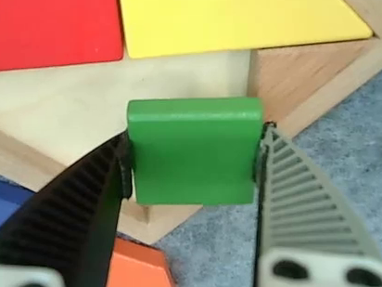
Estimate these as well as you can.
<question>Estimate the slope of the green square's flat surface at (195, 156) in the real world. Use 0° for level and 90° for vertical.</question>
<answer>6 deg</answer>
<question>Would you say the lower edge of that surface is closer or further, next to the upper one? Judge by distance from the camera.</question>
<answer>further</answer>
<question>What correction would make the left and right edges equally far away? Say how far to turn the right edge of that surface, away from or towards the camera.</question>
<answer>turn it 1 deg towards the camera</answer>
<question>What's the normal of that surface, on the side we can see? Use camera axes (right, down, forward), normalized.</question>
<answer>x=0.01, y=0.66, z=-0.75</answer>
